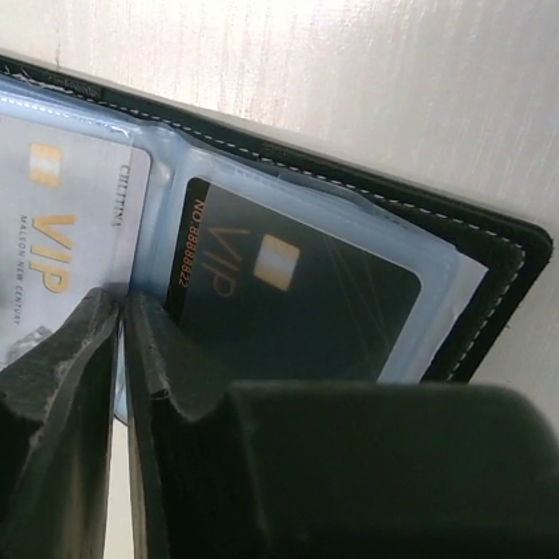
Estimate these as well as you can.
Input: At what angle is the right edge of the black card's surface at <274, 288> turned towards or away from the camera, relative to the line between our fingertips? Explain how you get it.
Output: Normal (right, down, forward): [-0.20, 0.40, -0.89]
Line between the fingertips: [0.96, 0.00, 0.27]
Result: 26 deg towards
